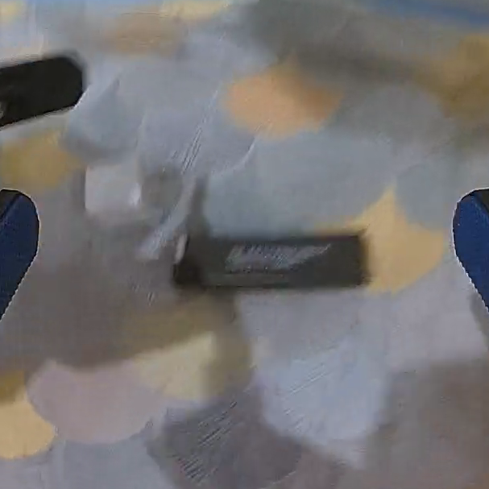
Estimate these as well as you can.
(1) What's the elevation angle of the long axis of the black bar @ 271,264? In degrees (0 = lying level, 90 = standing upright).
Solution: 0 deg
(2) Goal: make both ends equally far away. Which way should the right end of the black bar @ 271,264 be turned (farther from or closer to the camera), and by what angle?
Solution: Turn it 4 deg farther from the camera
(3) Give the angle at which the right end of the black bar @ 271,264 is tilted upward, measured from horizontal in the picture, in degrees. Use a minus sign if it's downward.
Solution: 1
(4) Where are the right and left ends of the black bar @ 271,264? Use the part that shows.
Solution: 369,259 and 172,263
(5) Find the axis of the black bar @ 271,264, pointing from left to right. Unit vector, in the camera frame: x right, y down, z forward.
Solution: [0.99, -0.01, -0.12]
